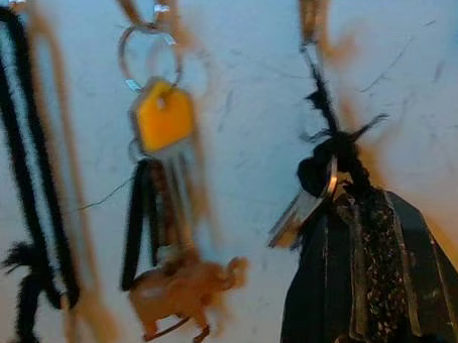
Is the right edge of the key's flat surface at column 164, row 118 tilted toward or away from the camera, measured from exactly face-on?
away from the camera

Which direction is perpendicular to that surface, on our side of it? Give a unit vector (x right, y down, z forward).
x=0.75, y=0.12, z=-0.66

